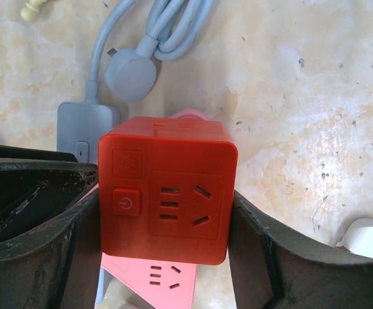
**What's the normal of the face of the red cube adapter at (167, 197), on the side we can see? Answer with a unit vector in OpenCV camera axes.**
x=-0.02, y=0.22, z=-0.98

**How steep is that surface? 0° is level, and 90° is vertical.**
11 degrees

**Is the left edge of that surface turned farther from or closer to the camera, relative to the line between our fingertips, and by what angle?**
4 degrees farther

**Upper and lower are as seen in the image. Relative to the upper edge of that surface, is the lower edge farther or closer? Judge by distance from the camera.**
farther

